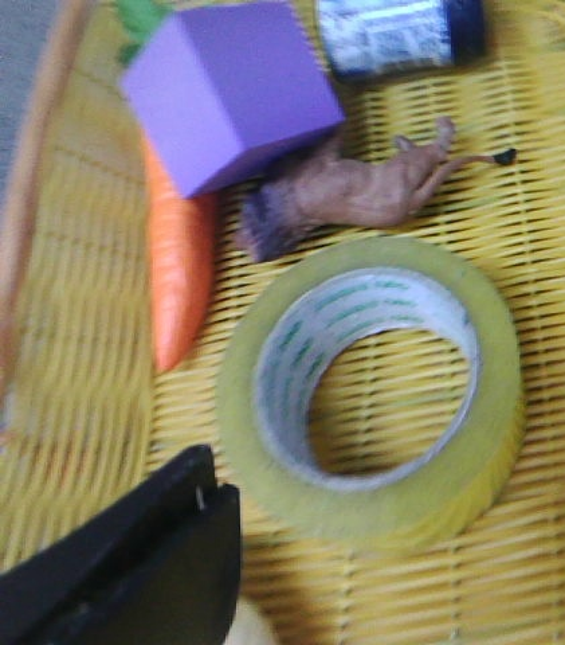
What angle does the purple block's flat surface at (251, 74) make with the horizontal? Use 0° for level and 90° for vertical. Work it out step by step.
Normal (right, down, forward): x=0.49, y=-0.24, z=-0.84
Up: x=-0.40, y=-0.41, z=-0.82
Result: 54°

